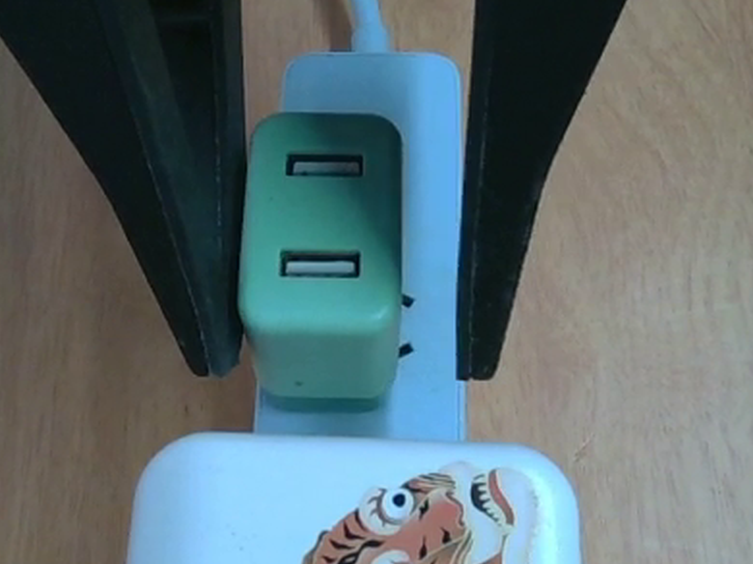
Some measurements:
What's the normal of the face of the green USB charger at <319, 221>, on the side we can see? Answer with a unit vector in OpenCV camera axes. (0.01, -0.37, -0.93)
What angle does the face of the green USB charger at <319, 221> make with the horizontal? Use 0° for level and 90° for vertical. 5 deg
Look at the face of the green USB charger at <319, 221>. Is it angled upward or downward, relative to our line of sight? up
